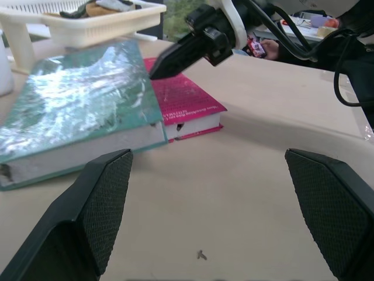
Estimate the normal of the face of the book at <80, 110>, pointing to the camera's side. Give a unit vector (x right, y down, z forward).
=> x=-0.05, y=-0.74, z=-0.67
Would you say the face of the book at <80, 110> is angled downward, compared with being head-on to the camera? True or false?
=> false
